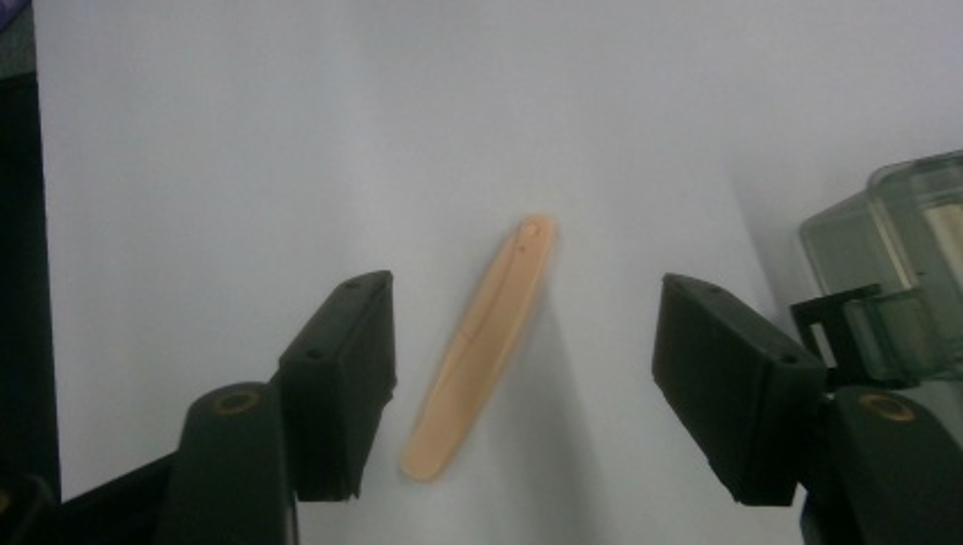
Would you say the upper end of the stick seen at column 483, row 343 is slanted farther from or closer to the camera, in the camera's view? farther
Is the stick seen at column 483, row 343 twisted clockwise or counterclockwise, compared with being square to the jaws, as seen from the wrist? CW
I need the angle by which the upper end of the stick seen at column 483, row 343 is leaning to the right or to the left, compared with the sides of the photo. 26° right
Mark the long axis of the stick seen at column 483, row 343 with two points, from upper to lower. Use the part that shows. column 544, row 215 and column 417, row 480
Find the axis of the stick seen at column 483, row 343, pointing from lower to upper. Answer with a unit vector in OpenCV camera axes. (0.43, -0.87, 0.25)
